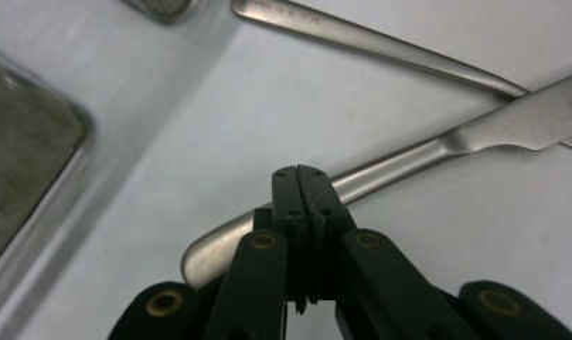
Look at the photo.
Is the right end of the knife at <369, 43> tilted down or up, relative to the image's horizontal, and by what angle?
16° down.
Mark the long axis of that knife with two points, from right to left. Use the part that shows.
<529, 91> and <231, 3>
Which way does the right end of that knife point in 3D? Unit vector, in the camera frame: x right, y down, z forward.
(0.95, 0.31, -0.02)
